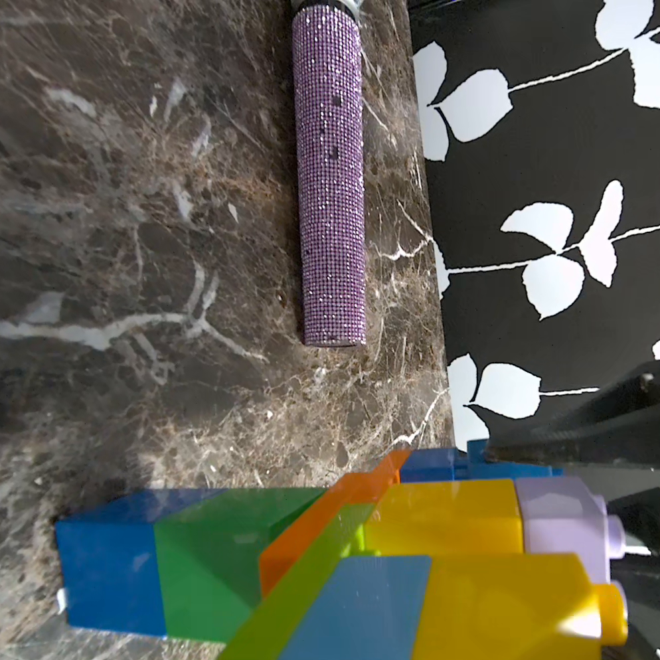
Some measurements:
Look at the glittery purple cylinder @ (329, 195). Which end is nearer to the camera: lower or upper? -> Lower.
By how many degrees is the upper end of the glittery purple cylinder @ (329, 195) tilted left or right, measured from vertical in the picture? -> Left by 1 degree.
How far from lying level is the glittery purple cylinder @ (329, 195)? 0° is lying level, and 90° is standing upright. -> 3 degrees.
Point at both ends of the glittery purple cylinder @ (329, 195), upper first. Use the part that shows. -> (325, 4) and (332, 346)
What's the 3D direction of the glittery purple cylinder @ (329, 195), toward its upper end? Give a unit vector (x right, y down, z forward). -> x=-0.01, y=-0.99, z=0.12
